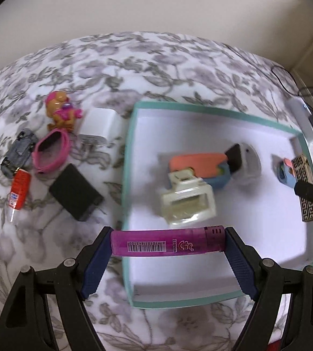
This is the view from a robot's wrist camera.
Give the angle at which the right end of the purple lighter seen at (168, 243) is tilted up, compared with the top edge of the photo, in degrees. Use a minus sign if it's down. 3
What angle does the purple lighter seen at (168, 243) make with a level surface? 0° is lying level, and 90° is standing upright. 5°
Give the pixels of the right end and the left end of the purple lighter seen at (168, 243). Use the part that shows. (226, 238) and (109, 244)
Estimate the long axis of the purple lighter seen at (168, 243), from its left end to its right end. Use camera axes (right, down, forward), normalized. x=1.00, y=-0.04, z=-0.03
